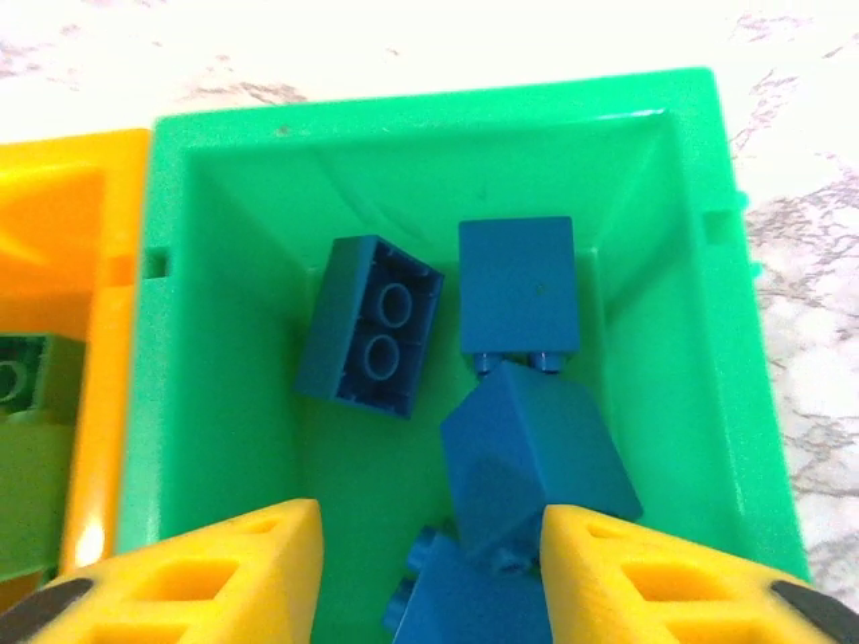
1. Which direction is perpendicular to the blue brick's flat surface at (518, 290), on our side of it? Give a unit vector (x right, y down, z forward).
x=-0.13, y=-0.21, z=-0.97
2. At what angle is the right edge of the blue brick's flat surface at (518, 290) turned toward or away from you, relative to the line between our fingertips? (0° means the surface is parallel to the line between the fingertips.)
toward me by 7°
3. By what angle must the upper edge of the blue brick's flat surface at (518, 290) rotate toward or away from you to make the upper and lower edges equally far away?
turn it toward me by 16°
